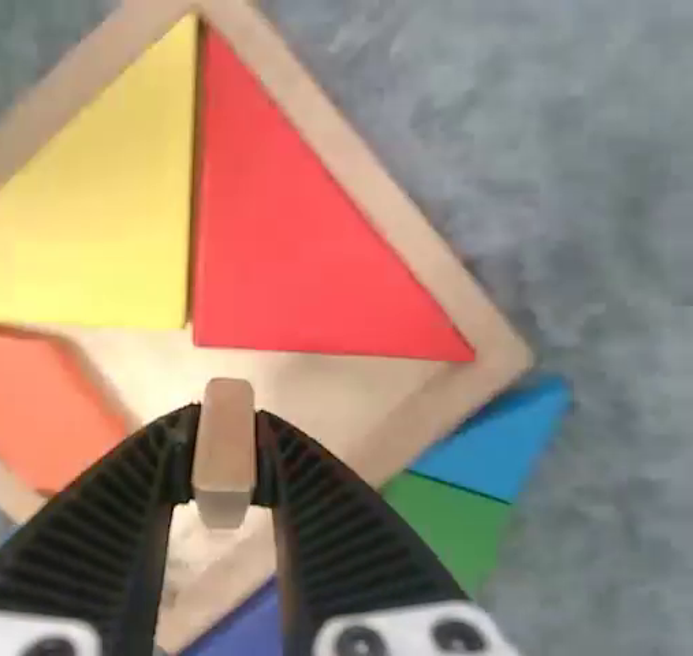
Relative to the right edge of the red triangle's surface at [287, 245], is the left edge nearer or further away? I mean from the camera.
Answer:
nearer
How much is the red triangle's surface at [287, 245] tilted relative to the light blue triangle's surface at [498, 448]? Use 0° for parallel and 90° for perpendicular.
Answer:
4°
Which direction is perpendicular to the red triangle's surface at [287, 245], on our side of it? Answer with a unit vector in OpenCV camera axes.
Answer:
(0.25, 0.22, -0.94)
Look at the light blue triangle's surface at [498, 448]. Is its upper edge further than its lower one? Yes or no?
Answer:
no
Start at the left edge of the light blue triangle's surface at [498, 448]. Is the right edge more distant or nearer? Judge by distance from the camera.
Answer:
more distant
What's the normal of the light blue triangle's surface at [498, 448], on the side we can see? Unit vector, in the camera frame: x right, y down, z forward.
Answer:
(0.20, 0.26, -0.94)
